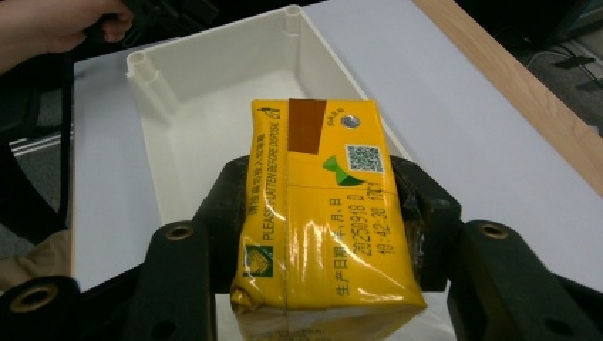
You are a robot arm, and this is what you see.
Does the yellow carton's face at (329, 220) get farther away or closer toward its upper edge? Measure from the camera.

Farther away

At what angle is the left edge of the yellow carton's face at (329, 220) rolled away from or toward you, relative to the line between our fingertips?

Toward by 1 deg

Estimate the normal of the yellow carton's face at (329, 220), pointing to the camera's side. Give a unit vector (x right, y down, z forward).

x=0.03, y=-0.52, z=-0.85

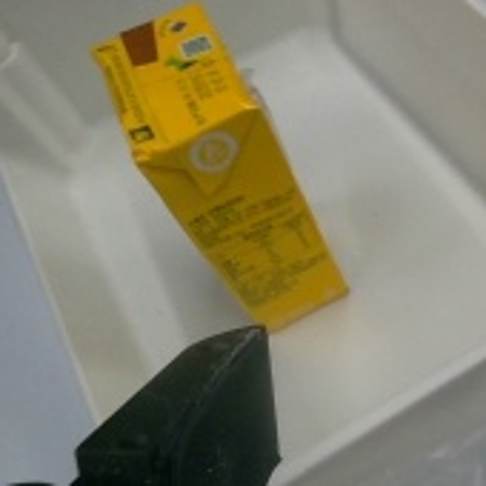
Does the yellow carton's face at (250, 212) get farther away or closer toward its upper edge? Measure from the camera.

Closer

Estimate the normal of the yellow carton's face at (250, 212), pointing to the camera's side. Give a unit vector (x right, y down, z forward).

x=0.26, y=0.65, z=-0.71

